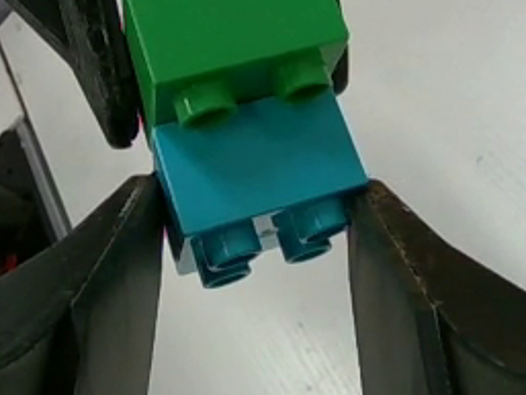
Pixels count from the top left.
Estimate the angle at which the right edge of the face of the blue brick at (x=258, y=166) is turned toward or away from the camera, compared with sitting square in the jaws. Away by 6°.
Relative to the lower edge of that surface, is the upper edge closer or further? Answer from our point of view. Further.
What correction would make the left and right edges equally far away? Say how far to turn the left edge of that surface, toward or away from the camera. Turn it away from the camera by 5°.
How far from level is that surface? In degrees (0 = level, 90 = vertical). 41°.
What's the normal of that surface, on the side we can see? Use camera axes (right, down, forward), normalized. [0.09, -0.30, -0.95]
